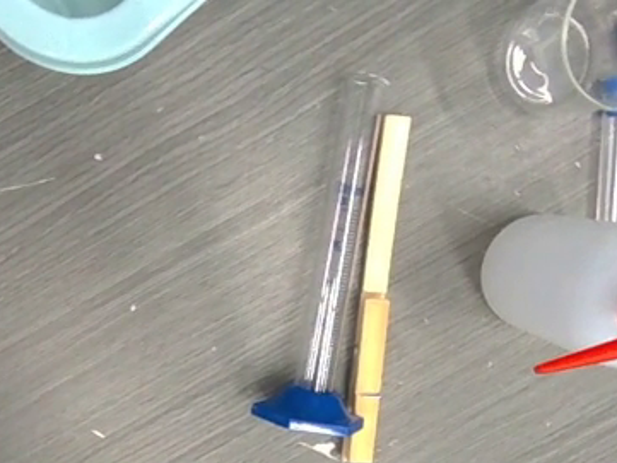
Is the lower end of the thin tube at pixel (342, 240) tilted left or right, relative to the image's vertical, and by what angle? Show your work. Ends: lower (320, 392); upper (366, 73)
Result: left by 8°
